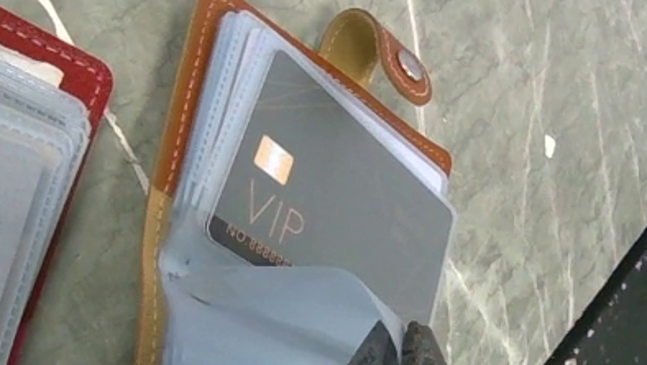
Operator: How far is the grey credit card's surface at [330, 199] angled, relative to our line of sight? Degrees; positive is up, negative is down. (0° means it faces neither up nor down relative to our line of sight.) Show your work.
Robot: Normal (right, down, forward): (0.69, -0.03, -0.73)
Result: 1
